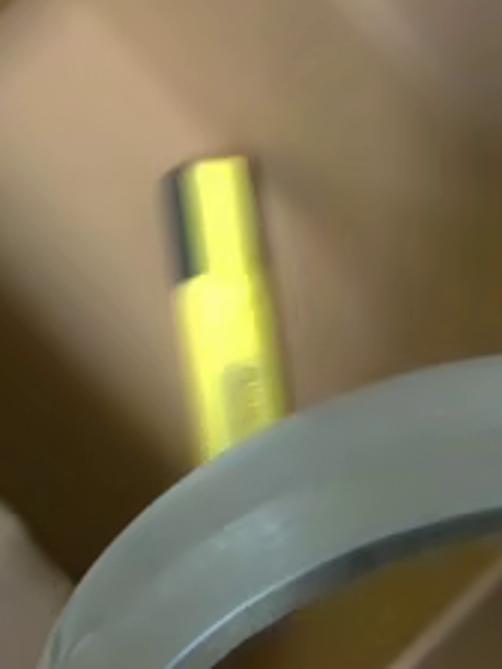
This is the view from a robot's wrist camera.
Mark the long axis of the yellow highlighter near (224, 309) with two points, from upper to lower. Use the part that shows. (205, 158) and (242, 455)
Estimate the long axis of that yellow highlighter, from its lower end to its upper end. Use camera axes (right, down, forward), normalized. x=-0.14, y=-0.98, z=0.13
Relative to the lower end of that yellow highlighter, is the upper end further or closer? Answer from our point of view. further
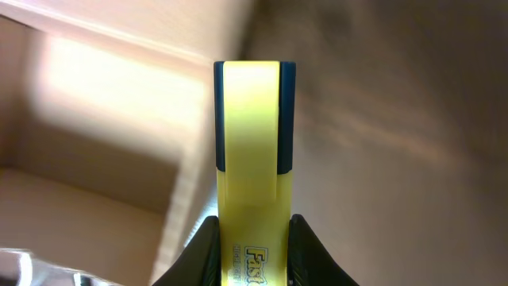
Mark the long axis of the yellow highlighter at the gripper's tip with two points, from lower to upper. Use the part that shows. (255, 285) and (254, 61)
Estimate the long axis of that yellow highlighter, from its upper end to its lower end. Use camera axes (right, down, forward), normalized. x=0.01, y=0.98, z=0.18
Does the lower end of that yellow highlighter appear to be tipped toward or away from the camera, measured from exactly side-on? away
